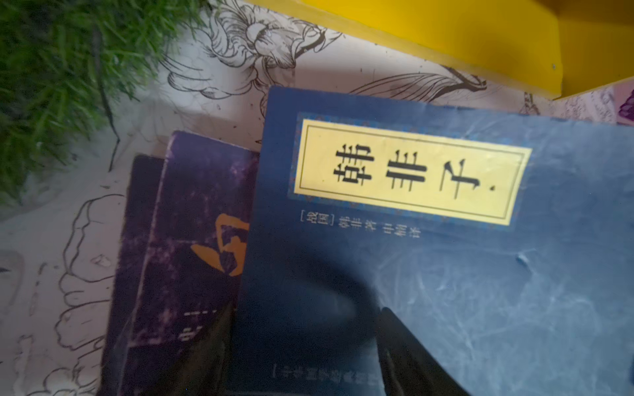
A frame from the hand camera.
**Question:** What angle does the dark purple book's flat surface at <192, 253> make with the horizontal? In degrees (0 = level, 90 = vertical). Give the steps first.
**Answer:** Normal (right, down, forward): [0.59, 0.10, -0.80]
Up: [0.46, -0.05, -0.89]
Result: 12 degrees

